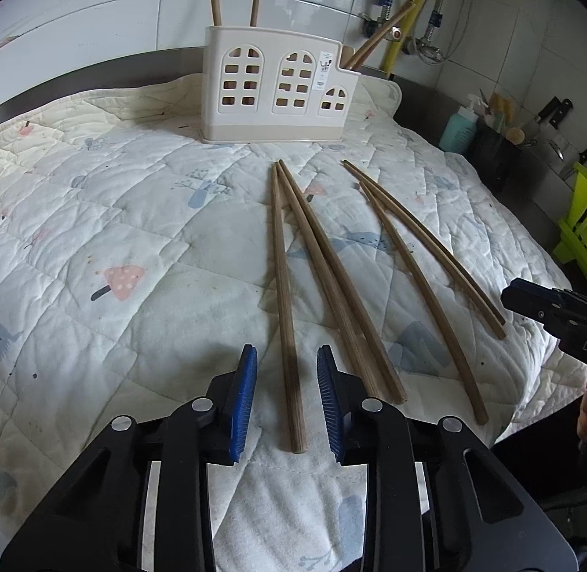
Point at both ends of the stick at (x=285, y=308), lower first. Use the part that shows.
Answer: (x=298, y=454) and (x=272, y=162)
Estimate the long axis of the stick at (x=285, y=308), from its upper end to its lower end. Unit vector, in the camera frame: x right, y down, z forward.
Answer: x=0.09, y=0.80, z=-0.59
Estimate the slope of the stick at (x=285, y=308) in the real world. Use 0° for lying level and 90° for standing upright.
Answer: 0°
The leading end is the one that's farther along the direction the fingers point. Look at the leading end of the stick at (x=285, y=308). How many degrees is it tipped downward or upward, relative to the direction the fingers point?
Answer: 38° up
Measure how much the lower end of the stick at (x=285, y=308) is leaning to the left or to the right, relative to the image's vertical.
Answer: 5° right
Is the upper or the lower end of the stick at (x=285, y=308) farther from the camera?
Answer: upper
